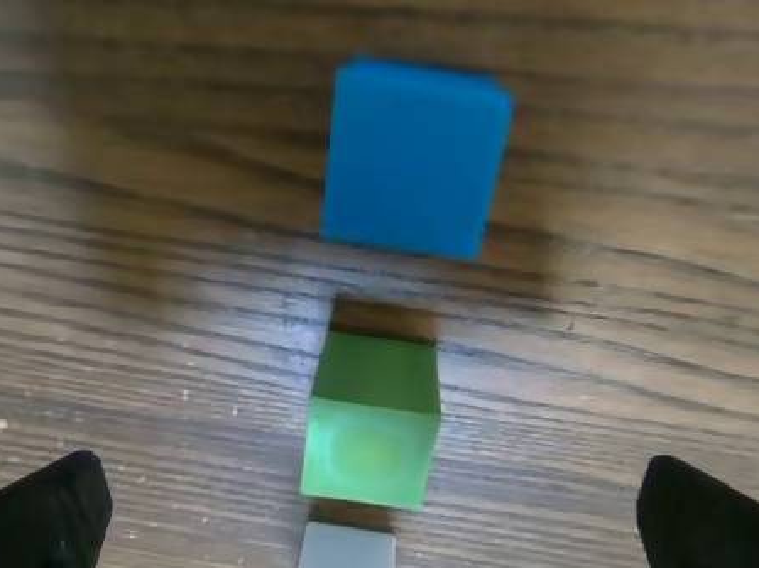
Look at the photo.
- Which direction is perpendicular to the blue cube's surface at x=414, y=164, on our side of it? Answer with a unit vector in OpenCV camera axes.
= (-0.07, 0.37, -0.93)
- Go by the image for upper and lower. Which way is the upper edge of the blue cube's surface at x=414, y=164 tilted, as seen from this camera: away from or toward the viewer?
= Toward the viewer.
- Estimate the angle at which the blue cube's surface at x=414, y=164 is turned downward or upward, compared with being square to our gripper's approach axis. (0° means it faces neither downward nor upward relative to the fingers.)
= Upward by 4 degrees.
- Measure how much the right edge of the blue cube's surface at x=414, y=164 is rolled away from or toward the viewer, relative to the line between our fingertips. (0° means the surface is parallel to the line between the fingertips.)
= Toward the viewer by 4 degrees.
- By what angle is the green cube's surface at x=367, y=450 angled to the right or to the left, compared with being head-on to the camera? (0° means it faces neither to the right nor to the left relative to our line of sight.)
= To the left by 3 degrees.
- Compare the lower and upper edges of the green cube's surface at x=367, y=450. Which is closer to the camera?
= The upper edge.
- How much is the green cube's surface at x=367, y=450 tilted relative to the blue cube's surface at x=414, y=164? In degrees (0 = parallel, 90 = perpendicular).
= 2 degrees.
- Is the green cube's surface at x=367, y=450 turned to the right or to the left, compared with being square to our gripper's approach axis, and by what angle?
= To the left by 1 degree.
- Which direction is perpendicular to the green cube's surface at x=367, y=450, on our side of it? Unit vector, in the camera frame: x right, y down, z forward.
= (-0.03, 0.38, -0.92)
